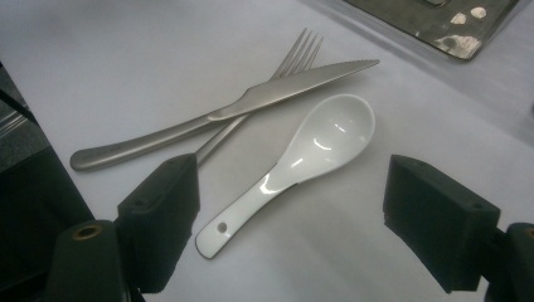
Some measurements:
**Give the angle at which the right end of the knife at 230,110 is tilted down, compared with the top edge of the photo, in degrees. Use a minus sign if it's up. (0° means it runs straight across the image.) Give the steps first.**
Ends: right 376,53; left 75,173
Result: -22

